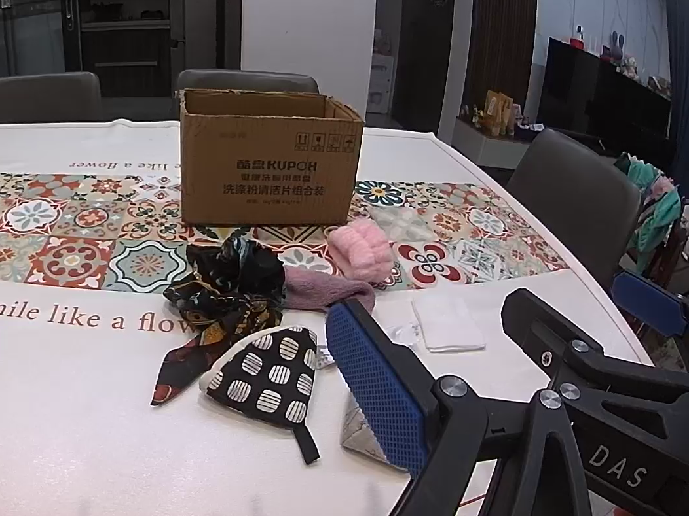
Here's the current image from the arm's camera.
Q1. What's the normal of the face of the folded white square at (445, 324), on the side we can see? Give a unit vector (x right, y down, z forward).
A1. x=0.22, y=-0.80, z=-0.56

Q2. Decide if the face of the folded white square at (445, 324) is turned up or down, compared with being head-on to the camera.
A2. up

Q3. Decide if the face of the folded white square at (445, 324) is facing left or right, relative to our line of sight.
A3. right

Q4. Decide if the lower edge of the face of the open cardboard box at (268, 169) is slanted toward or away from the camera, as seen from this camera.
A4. away from the camera

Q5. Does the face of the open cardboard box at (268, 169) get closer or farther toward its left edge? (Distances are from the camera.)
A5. closer

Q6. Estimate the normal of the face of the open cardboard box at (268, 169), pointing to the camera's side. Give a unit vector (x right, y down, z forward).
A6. x=0.32, y=0.60, z=-0.73

